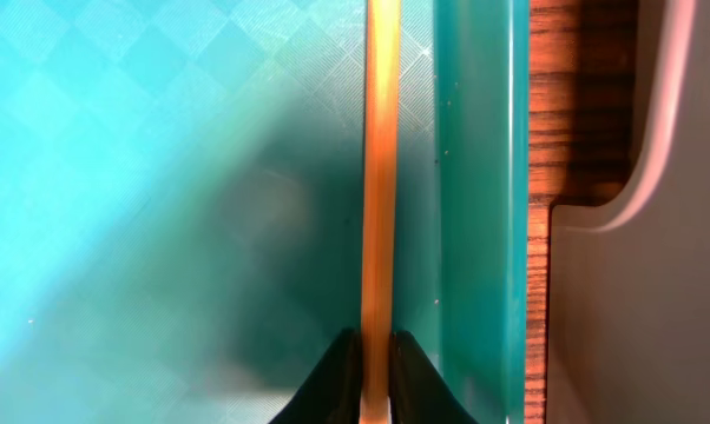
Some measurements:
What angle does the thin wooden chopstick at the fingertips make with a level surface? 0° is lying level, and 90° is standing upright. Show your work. Ends: upper (385, 0); lower (375, 423)
Axis, lower to upper (right, down, forward): [0.02, -0.99, -0.12]
Up: [0.00, 0.13, -0.99]
Result: 1°.
